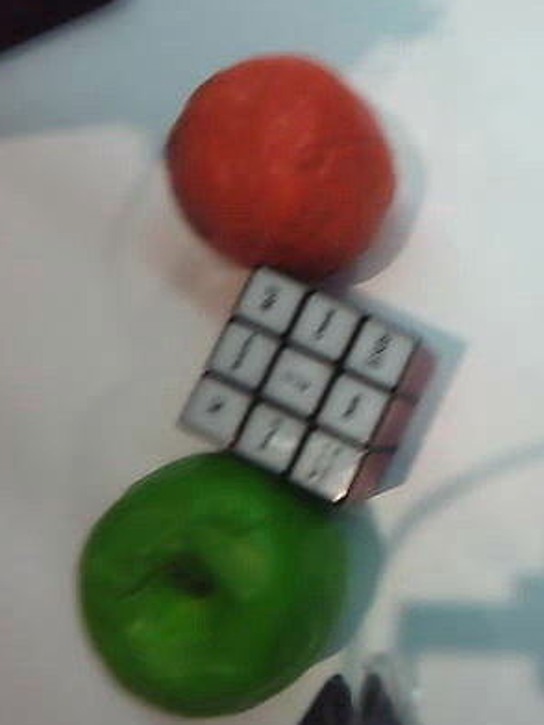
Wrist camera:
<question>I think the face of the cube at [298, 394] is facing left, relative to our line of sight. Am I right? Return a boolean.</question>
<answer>True</answer>
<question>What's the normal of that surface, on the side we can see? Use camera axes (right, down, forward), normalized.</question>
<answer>[-0.27, -0.09, -0.96]</answer>
